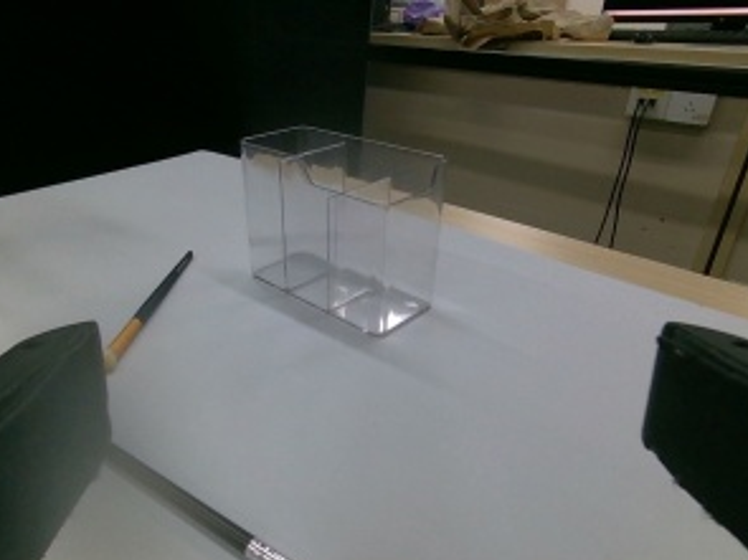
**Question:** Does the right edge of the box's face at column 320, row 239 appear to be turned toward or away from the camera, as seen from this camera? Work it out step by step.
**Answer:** Normal (right, down, forward): [-0.66, 0.33, -0.67]
Result: toward the camera

